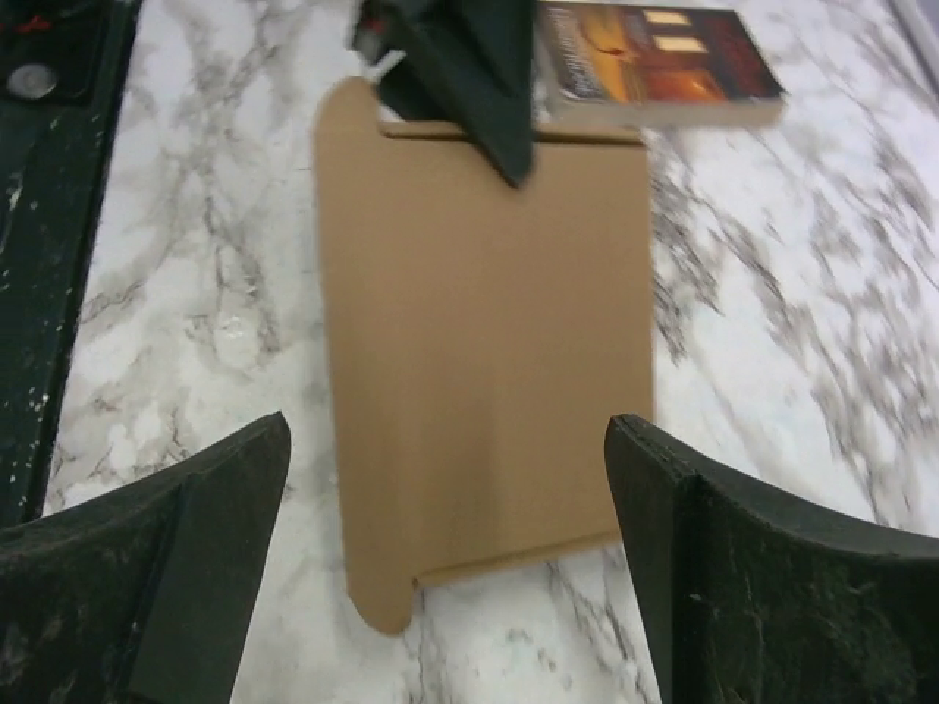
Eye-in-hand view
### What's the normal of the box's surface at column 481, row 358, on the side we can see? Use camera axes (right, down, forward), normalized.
x=0.37, y=0.07, z=-0.93

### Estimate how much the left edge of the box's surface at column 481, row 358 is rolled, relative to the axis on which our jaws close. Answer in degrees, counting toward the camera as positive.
21

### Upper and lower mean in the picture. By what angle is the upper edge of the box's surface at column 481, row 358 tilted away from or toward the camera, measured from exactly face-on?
Toward by 5 degrees.

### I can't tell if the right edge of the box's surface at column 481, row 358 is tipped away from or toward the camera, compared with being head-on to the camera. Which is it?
Away.

